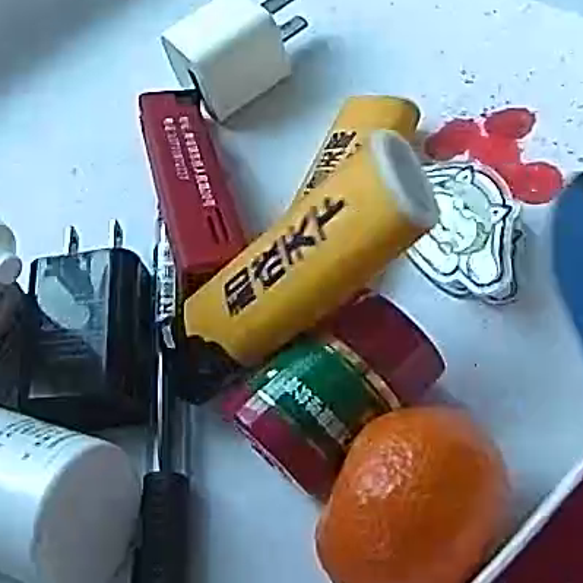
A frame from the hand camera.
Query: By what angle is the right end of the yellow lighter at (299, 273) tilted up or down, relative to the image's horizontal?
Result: 37 degrees up
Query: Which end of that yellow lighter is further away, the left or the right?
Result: Left
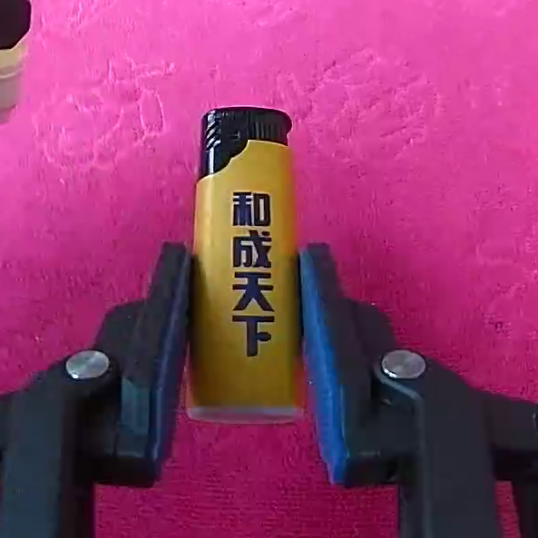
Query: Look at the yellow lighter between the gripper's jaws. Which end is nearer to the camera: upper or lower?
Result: Lower
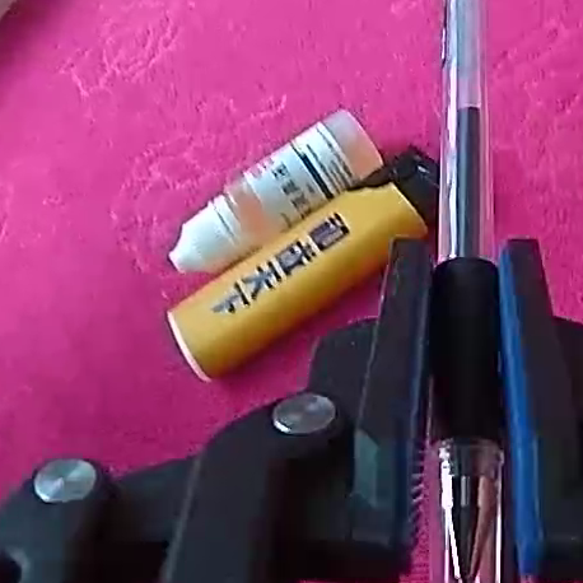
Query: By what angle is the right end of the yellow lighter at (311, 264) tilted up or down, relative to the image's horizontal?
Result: 36 degrees up
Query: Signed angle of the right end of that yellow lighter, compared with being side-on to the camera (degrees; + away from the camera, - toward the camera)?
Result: 0
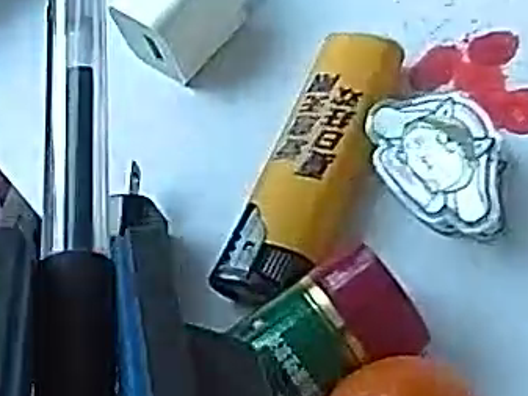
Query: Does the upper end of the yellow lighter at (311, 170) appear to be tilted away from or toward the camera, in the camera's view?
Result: Away
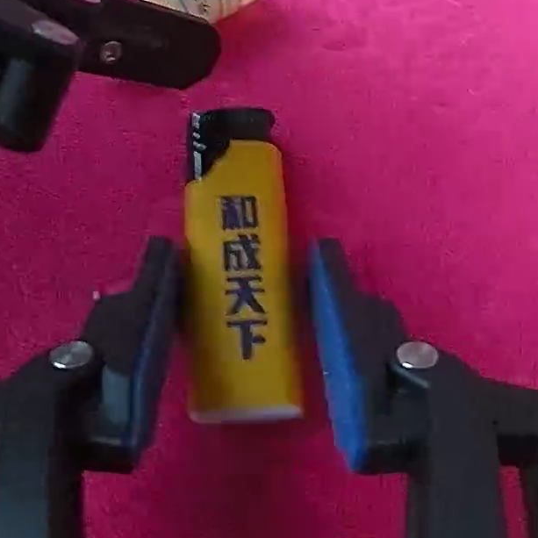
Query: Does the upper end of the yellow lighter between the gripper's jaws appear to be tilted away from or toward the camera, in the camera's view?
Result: Away
